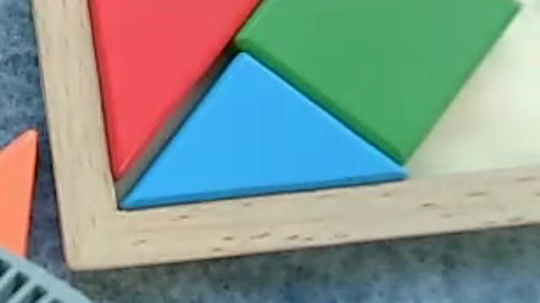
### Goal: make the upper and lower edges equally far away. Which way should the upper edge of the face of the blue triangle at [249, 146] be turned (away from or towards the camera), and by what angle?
turn it towards the camera by 8 degrees

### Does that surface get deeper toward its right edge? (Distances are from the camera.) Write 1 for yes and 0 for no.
1

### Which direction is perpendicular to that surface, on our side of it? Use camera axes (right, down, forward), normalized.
x=0.29, y=-0.13, z=-0.95

